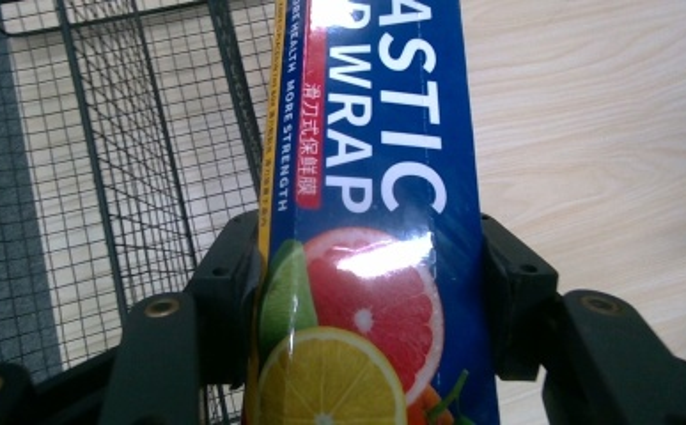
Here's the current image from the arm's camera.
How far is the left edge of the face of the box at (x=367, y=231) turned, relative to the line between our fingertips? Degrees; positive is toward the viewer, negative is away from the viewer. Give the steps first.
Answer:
Normal (right, down, forward): (0.15, -0.30, -0.94)
Line between the fingertips: (1.00, 0.00, 0.06)
Result: 6
